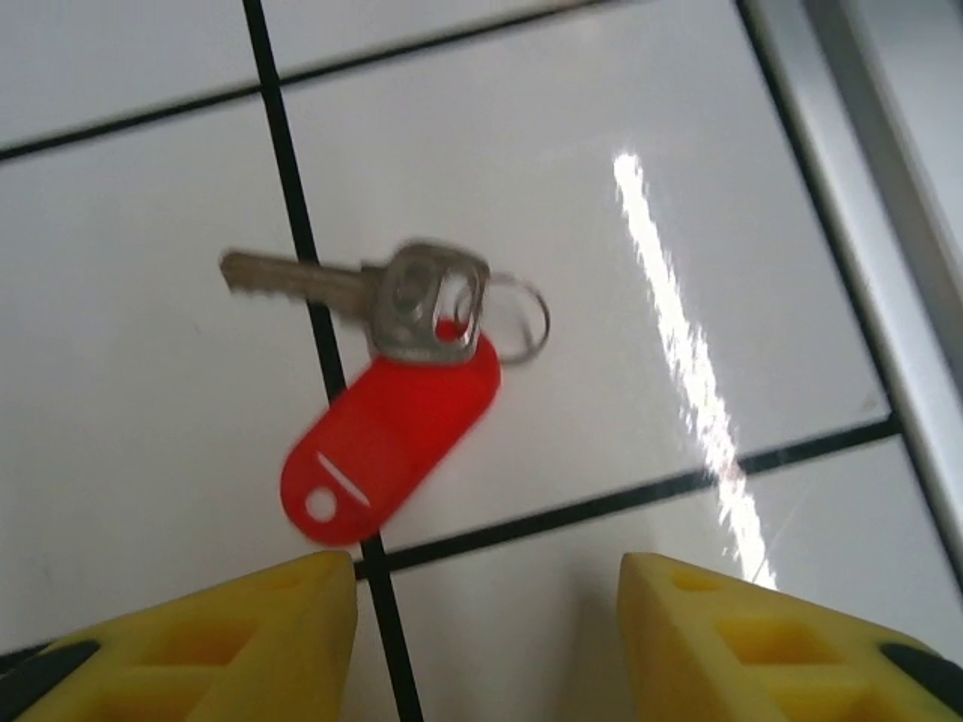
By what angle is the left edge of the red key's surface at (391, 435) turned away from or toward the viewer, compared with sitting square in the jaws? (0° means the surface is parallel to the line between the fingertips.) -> 1 deg away from the viewer
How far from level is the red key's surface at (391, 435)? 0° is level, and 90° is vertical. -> 1 deg
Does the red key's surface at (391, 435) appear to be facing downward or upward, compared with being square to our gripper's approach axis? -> upward
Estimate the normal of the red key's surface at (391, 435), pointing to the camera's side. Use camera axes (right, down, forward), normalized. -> [-0.02, -0.15, -0.99]
